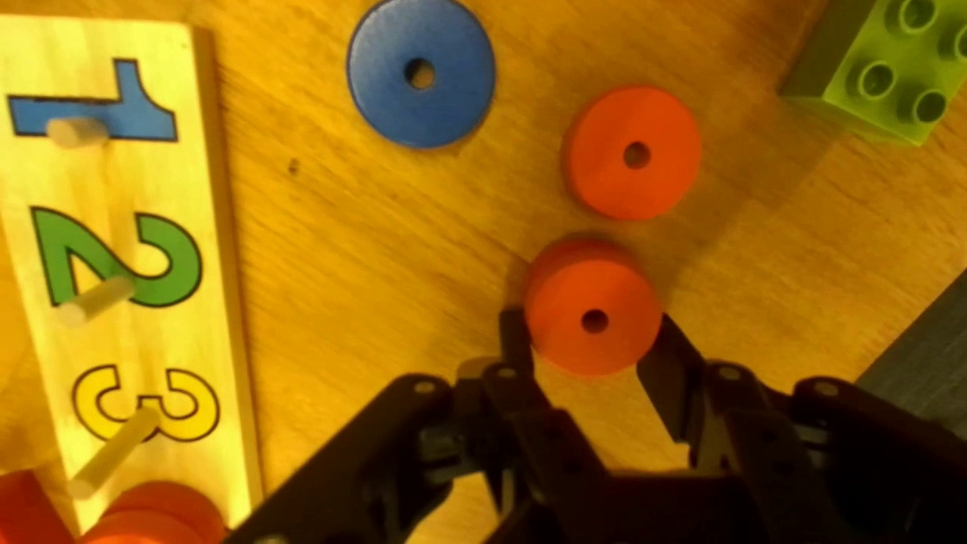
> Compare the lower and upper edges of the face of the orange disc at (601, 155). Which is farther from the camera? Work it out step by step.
Normal (right, down, forward): x=0.03, y=0.34, z=-0.94
Result: Lower
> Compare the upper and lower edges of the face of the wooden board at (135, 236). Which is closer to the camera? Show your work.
Normal (right, down, forward): x=0.04, y=0.33, z=-0.94
Result: Upper
